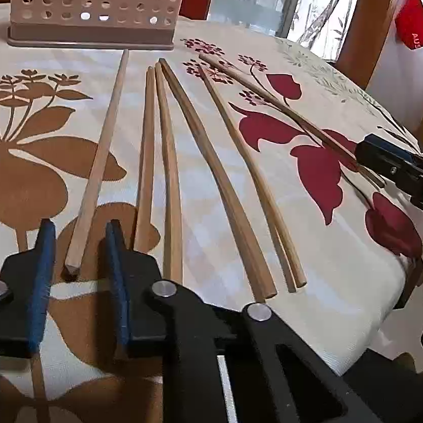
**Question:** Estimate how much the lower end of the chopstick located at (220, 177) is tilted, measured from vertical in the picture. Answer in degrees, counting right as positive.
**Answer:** 24

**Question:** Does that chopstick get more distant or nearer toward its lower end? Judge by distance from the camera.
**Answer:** nearer

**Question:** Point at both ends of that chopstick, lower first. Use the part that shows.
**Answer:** (266, 301) and (160, 59)

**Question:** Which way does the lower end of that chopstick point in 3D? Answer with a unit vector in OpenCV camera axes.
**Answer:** (0.29, 0.78, -0.56)

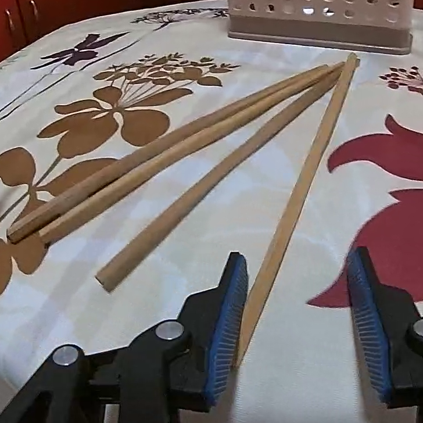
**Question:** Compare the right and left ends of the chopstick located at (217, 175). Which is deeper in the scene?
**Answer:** right

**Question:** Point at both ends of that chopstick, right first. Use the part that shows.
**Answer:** (339, 70) and (101, 284)

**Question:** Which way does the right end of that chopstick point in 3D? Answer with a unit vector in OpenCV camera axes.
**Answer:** (0.63, -0.62, 0.47)

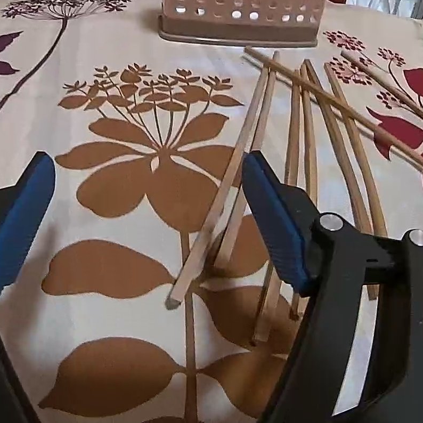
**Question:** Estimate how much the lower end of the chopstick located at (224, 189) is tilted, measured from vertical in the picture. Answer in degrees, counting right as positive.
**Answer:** -21

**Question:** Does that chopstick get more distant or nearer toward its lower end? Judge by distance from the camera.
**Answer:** nearer

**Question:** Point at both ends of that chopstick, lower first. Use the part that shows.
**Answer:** (170, 309) and (266, 64)

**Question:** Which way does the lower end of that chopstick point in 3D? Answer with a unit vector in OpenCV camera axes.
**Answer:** (-0.30, 0.76, -0.58)

